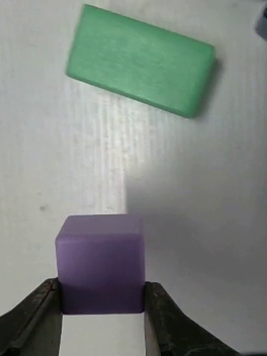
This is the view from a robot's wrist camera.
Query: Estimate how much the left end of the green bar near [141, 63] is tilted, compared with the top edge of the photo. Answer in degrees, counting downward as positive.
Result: -21
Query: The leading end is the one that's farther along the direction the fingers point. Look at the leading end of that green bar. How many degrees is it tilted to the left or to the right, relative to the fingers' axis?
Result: left by 70 deg
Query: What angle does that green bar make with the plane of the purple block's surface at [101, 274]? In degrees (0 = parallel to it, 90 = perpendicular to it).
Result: 7 deg
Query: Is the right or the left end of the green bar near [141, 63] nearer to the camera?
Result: right
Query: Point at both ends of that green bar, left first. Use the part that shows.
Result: [74, 38] and [207, 87]
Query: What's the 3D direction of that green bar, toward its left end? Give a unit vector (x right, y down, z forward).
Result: x=-0.92, y=-0.37, z=0.11
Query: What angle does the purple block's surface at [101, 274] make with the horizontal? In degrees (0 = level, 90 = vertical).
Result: 7 deg
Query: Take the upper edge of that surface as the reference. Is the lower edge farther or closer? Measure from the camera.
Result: farther
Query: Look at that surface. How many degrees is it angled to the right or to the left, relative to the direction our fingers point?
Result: left by 6 deg
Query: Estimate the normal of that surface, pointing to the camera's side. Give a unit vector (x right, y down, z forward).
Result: x=-0.06, y=0.16, z=-0.98
